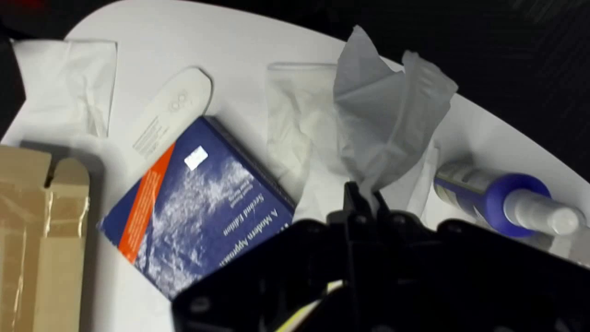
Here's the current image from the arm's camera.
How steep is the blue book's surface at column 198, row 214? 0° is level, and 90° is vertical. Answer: 2 deg
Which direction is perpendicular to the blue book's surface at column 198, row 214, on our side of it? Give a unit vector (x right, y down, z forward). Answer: [-0.05, 0.05, -1.00]
